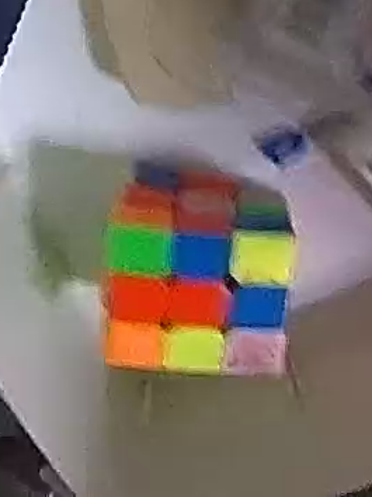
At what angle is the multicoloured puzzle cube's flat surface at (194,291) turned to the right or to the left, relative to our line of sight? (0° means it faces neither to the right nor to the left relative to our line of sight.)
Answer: to the right by 2°
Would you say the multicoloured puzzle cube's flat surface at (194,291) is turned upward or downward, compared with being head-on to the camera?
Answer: downward
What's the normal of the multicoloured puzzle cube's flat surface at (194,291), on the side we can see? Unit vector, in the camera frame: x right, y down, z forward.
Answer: [0.02, 0.40, -0.92]
